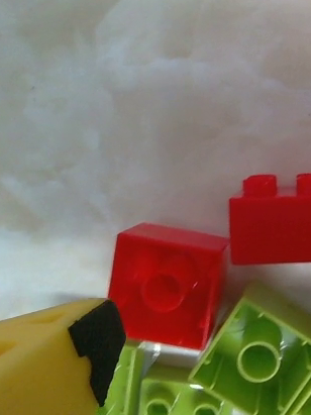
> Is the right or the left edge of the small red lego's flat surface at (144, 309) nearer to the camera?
the right edge
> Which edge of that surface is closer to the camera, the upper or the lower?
the upper edge
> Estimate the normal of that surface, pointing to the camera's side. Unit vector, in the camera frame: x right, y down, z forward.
[-0.37, 0.11, -0.92]
